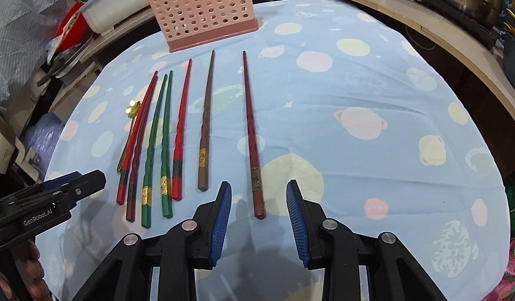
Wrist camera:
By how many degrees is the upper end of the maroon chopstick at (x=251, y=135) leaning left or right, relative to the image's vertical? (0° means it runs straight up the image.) 6° left.
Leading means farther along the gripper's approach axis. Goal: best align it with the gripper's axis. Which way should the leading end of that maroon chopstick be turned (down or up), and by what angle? Turn it 37° down.
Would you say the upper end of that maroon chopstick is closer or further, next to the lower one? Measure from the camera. Further.
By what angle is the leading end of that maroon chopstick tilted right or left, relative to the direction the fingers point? 7° left.
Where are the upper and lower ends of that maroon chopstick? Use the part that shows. (x=244, y=51) and (x=260, y=219)
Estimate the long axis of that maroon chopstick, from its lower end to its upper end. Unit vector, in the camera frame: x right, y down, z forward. x=-0.09, y=-0.81, z=0.57
